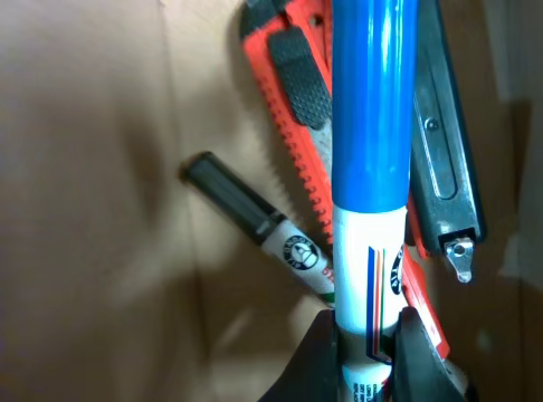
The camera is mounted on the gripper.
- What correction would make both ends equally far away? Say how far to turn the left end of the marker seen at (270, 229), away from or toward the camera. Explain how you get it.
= Ends: left (192, 159); right (343, 295)
Axis, right to left (right, down, forward): x=-0.72, y=-0.67, z=0.18
Result: Turn it toward the camera by 8 deg.
